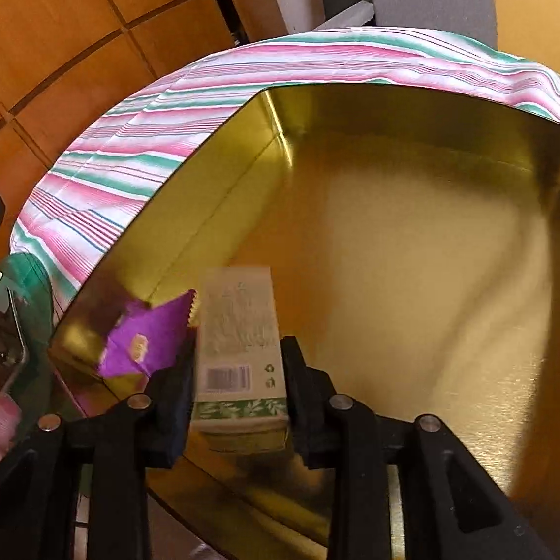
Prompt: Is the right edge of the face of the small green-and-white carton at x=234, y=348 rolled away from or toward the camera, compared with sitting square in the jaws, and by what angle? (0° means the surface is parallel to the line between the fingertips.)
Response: 4 degrees toward.

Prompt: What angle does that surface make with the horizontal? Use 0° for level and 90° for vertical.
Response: 21 degrees.

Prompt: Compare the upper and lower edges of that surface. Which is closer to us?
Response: Lower.

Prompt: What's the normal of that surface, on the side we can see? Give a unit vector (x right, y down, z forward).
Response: x=0.03, y=-0.69, z=-0.73

